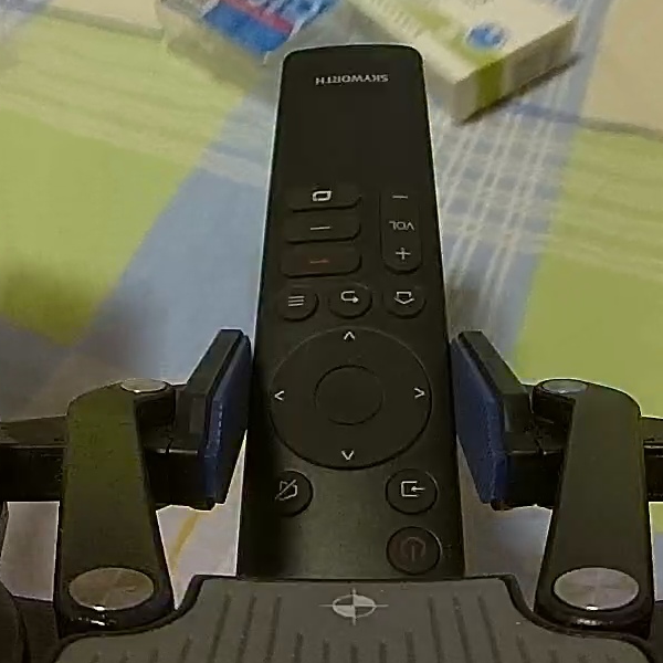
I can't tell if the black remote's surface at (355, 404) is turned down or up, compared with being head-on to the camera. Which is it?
up

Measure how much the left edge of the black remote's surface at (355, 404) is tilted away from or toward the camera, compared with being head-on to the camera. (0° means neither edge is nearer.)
away from the camera by 2°

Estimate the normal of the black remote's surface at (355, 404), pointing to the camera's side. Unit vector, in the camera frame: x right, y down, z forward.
x=-0.06, y=-0.62, z=-0.79

